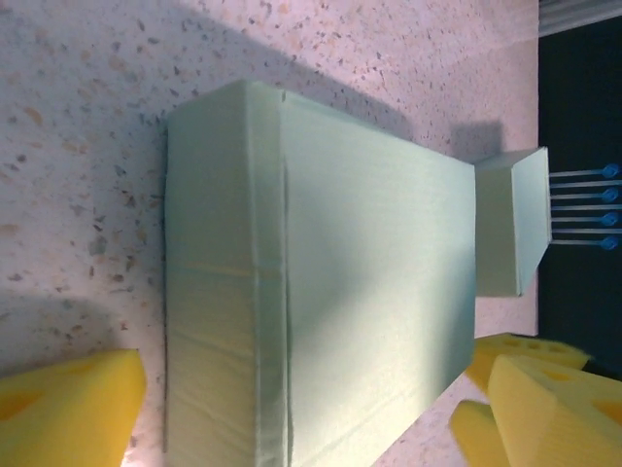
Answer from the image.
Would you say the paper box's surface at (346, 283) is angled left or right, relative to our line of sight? Right
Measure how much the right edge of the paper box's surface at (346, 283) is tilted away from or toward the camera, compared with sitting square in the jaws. Away from the camera by 51 deg
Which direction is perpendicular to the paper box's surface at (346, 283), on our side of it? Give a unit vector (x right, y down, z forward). (0.76, 0.00, -0.65)
